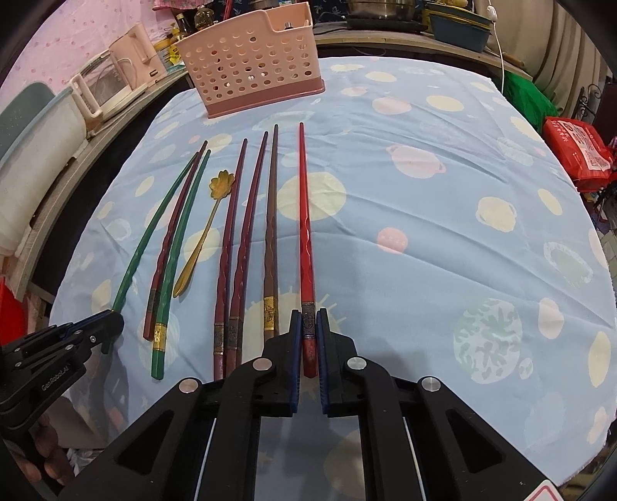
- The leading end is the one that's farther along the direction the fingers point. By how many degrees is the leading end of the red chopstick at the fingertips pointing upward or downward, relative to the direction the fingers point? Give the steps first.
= Ends: upper (301,122); lower (311,377)
Axis, lower to upper (right, down, forward): x=-0.04, y=-0.83, z=0.55
Fingers: x=0.00, y=-0.22, z=0.98
Result: up by 44°
